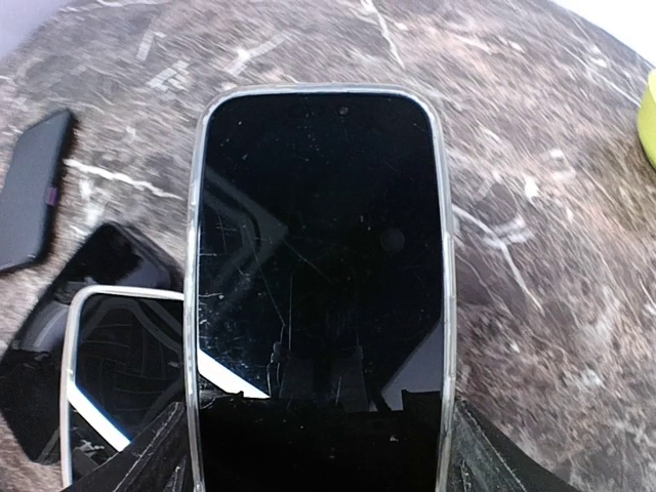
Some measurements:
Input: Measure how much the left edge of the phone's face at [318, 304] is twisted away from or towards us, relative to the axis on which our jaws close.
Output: 1 degree away from us
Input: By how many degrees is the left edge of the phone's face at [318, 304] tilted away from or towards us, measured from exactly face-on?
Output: 1 degree away from us
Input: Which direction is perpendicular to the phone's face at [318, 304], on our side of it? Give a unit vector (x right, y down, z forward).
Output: x=0.01, y=-0.16, z=-0.99
